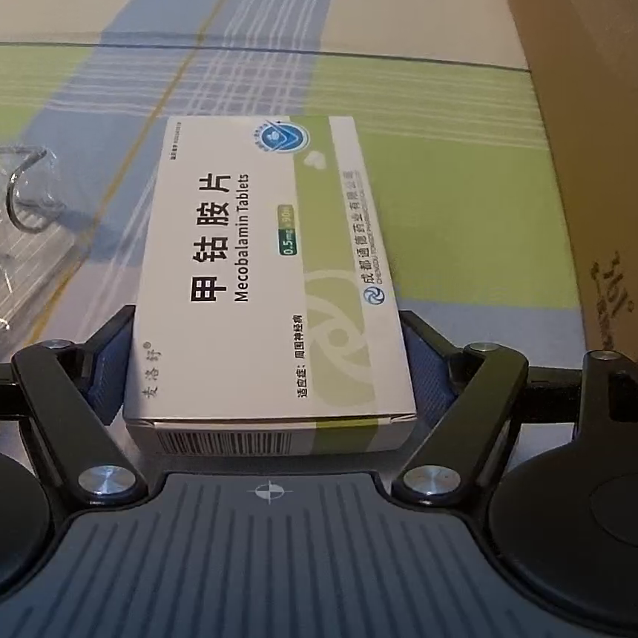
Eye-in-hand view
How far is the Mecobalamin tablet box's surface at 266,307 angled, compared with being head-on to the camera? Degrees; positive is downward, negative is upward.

-34

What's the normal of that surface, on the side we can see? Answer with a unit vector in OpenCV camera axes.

[0.07, -0.54, -0.84]

